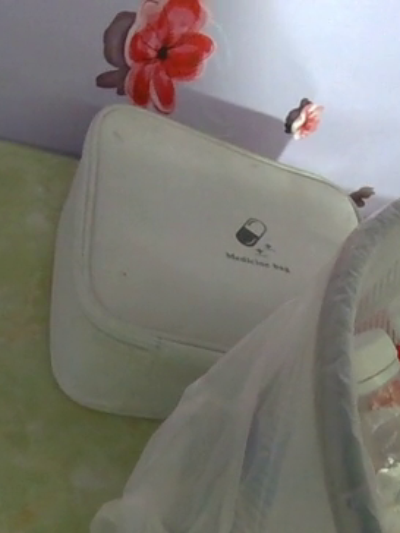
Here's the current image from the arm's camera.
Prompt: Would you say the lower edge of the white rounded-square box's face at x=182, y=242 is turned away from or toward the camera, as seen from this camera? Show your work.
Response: Normal (right, down, forward): (0.40, -0.61, -0.68)
Result: toward the camera

